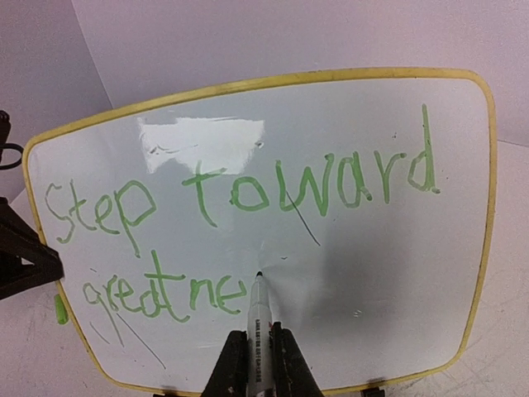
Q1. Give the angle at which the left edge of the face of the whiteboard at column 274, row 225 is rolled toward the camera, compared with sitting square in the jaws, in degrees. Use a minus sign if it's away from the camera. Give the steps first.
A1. Normal (right, down, forward): (-0.07, 0.24, -0.97)
Line between the fingertips: (1.00, -0.01, 0.02)
Result: -5

